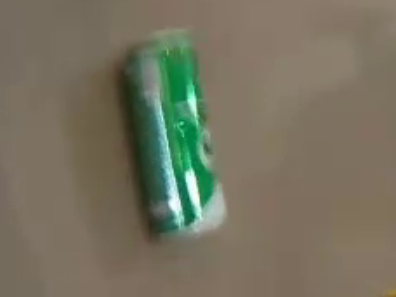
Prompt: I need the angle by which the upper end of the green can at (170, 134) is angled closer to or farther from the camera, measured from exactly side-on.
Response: farther from the camera by 4°

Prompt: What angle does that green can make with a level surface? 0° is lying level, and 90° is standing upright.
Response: 2°

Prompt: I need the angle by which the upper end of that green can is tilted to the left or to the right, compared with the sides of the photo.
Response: to the left by 9°

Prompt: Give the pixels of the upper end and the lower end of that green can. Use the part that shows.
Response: (157, 32) and (188, 235)

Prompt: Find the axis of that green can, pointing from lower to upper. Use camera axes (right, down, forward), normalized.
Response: [-0.18, -0.98, 0.04]

